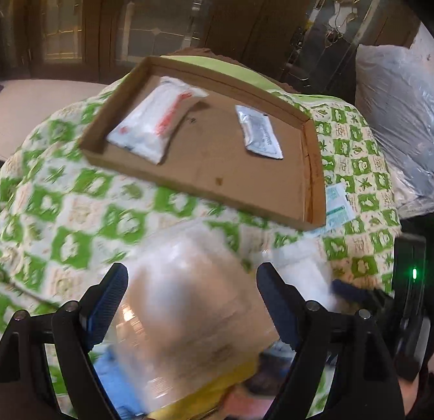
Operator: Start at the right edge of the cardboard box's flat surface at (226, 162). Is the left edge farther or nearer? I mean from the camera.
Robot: nearer
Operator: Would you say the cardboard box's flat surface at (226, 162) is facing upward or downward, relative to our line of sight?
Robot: upward
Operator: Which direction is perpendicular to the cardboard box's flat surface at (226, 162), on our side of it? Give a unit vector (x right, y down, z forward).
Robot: (0.33, -0.30, -0.90)
